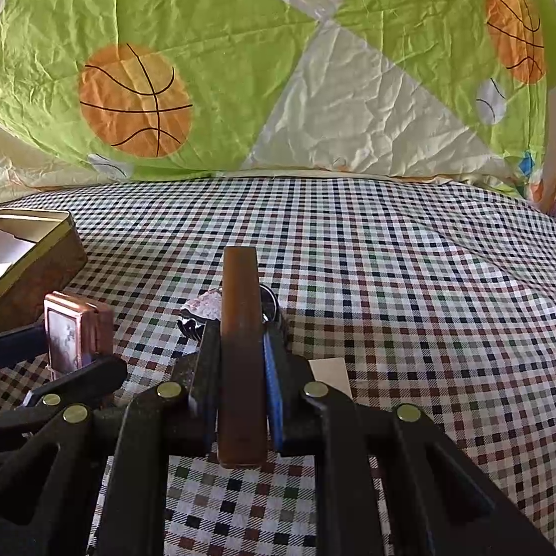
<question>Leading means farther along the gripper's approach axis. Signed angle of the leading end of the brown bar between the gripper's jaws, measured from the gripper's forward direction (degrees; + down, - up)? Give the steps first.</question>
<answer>Ends: upper column 239, row 246; lower column 242, row 467
Axis, lower to upper (right, down, forward): (-0.10, -0.72, 0.69)
Fingers: (-0.12, -0.34, 0.93)
Result: -26</answer>
